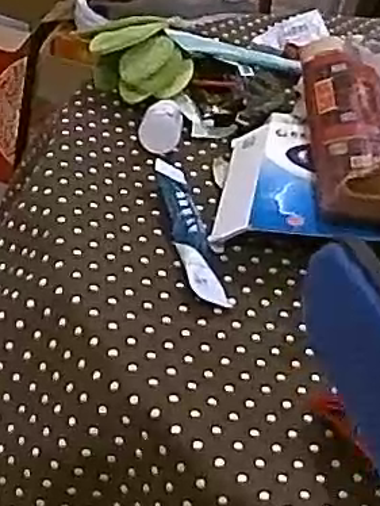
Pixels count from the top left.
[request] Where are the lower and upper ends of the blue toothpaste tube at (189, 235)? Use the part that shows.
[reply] (215, 312) and (163, 157)
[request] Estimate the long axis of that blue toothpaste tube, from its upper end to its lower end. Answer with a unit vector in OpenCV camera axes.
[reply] [0.25, 0.73, -0.64]
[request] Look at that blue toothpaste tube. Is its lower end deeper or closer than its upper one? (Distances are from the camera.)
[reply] Closer
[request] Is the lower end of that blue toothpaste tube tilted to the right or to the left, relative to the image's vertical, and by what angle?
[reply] 19° to the right
